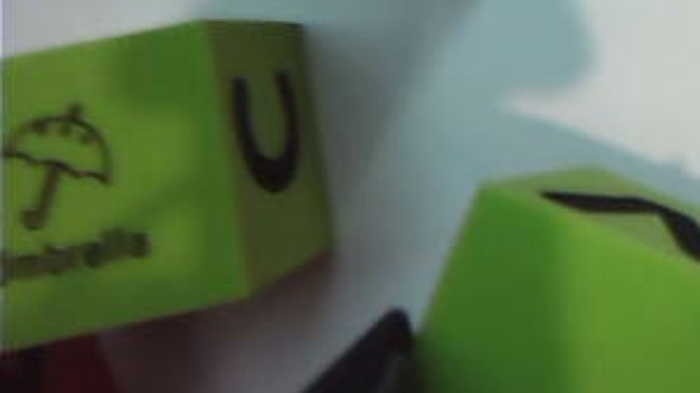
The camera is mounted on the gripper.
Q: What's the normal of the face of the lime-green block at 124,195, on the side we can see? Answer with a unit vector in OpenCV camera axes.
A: [-0.25, 0.14, -0.96]
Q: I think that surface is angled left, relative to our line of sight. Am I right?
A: Yes.
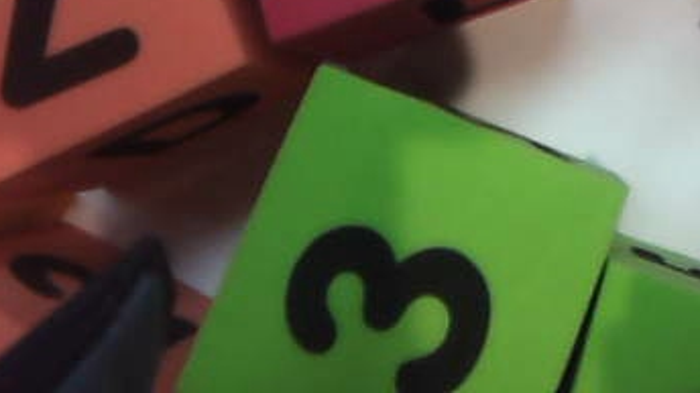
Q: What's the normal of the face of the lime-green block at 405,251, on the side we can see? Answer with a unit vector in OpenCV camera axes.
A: [-0.21, 0.05, -0.98]
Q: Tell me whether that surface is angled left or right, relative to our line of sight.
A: Left.
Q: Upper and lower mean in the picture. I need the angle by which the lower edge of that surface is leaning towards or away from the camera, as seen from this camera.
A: 6 deg away from the camera.
